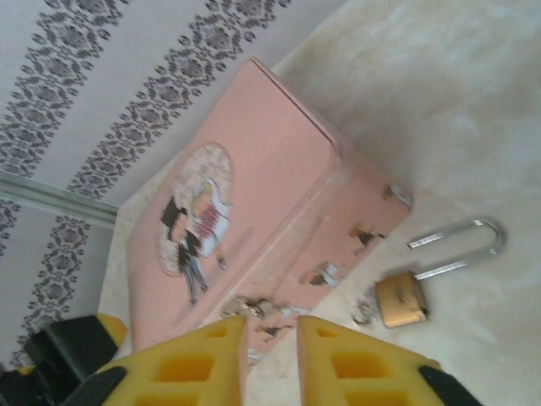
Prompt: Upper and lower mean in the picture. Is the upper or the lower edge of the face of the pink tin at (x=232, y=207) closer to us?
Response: lower

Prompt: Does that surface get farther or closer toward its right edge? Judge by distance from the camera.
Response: closer

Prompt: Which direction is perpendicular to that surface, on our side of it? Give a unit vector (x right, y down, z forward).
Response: (-0.73, -0.30, -0.61)

